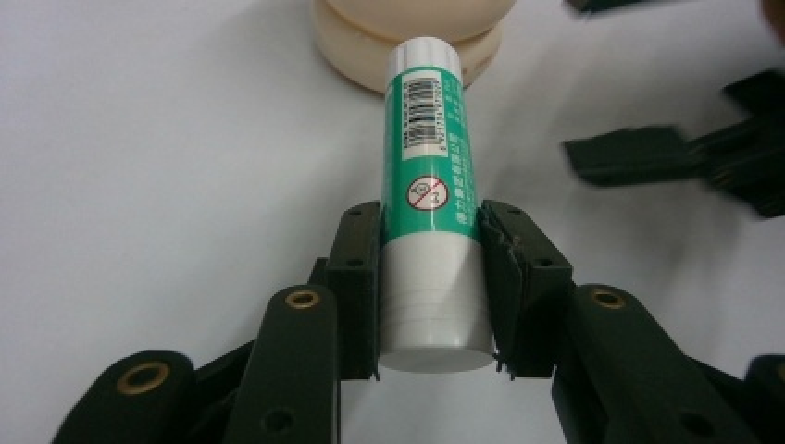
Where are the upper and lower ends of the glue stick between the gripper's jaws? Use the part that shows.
<421, 37> and <436, 372>
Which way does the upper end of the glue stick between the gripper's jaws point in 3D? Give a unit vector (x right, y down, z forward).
x=0.01, y=-0.88, z=0.48
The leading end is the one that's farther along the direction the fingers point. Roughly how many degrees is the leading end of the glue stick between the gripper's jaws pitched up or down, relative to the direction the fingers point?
44° up
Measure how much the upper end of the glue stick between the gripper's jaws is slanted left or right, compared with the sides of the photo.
3° left
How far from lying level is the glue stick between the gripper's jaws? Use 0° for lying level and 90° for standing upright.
1°
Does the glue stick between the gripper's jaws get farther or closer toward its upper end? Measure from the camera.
Farther
